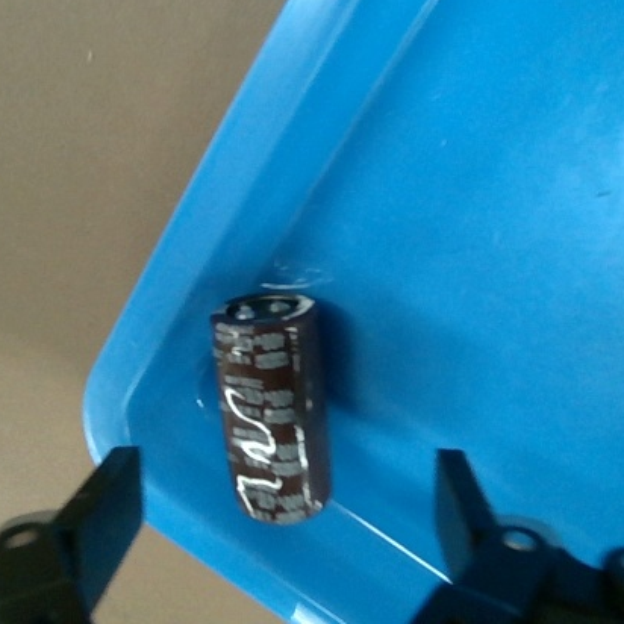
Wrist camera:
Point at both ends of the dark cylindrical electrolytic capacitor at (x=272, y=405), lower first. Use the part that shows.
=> (x=285, y=524) and (x=260, y=294)
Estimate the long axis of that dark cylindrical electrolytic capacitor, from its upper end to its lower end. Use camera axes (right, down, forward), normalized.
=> x=0.08, y=0.94, z=0.34
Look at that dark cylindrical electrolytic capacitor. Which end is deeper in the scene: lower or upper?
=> Lower.
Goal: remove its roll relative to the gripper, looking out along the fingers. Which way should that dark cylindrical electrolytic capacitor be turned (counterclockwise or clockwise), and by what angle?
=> Turn it 3 degrees clockwise.
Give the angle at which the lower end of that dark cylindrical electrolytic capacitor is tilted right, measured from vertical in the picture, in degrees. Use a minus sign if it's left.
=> 6
